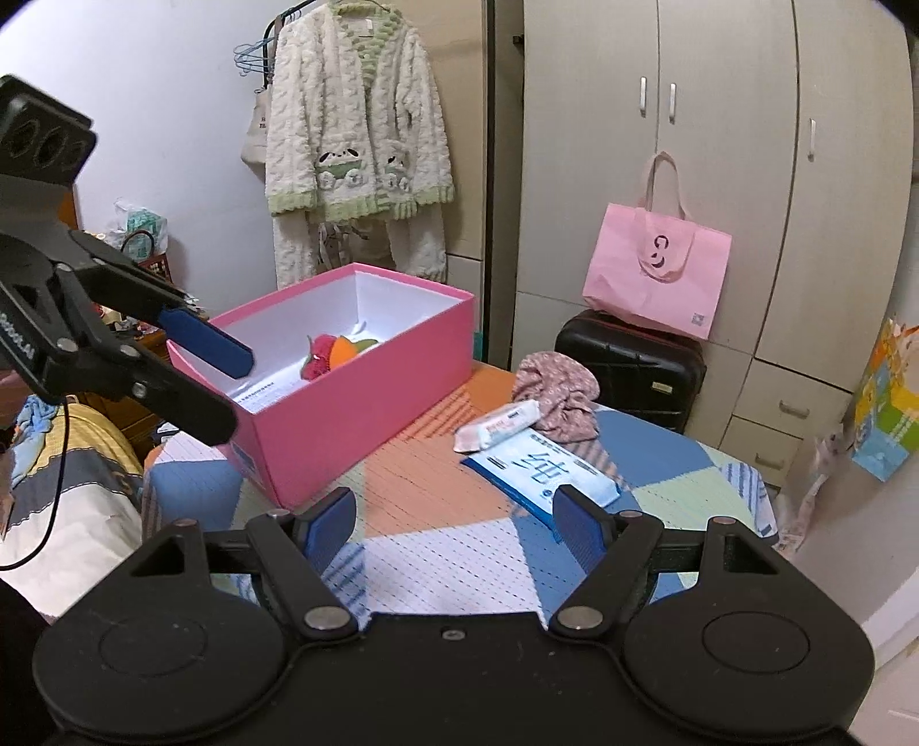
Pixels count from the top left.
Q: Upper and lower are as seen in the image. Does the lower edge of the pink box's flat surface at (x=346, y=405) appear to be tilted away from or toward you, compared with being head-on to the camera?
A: away
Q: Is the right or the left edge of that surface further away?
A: right
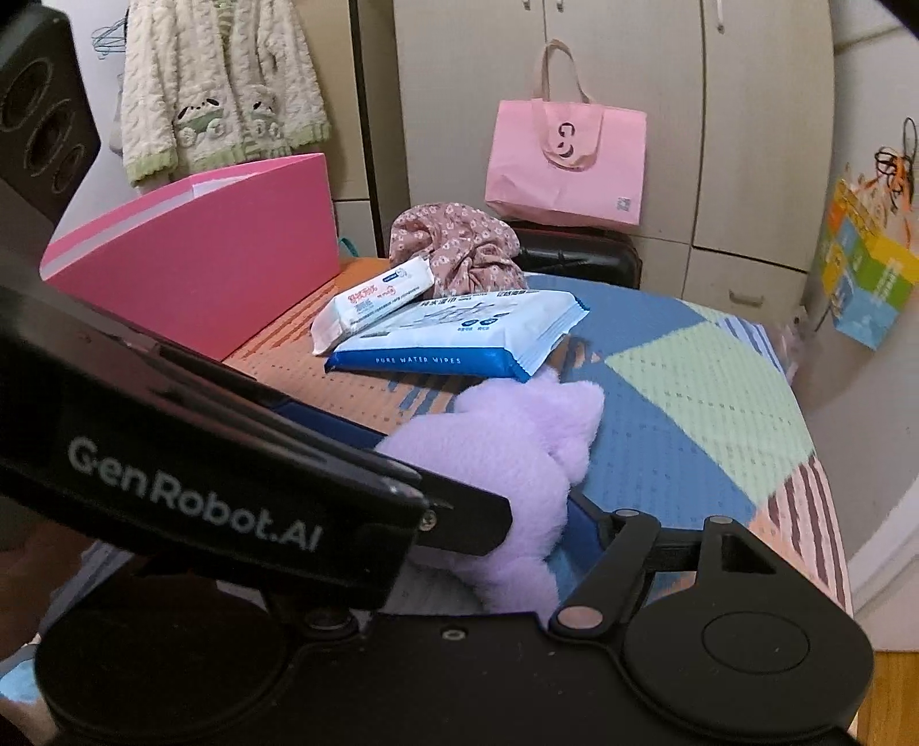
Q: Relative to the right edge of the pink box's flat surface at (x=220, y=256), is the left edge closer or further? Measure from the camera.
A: closer
